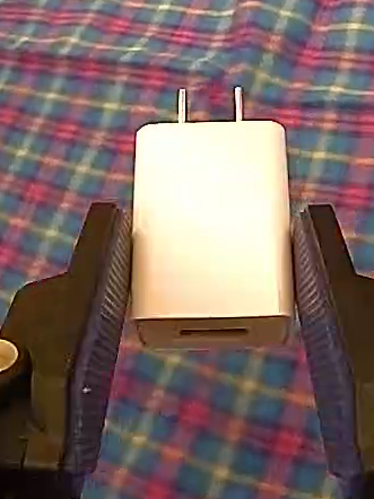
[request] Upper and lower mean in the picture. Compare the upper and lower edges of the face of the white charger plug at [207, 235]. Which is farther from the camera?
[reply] the upper edge
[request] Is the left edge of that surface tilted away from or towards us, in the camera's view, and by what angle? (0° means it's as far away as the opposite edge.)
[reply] away from us by 8°
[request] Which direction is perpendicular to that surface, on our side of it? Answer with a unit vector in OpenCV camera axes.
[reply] (-0.14, -0.44, -0.89)
